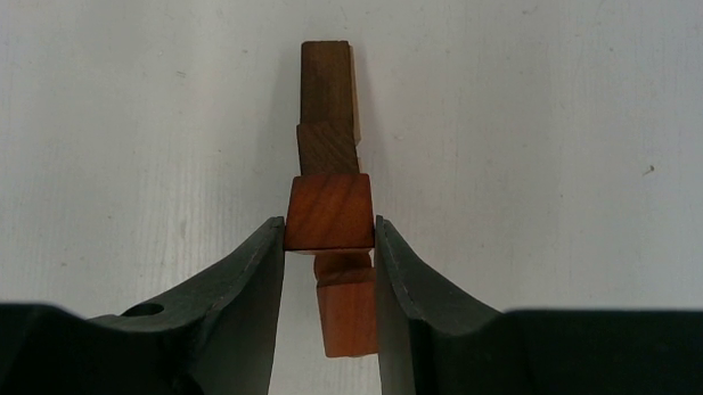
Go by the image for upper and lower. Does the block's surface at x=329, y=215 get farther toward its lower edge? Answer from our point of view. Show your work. Normal (right, down, forward): x=0.02, y=-0.77, z=-0.64
Result: Nope.
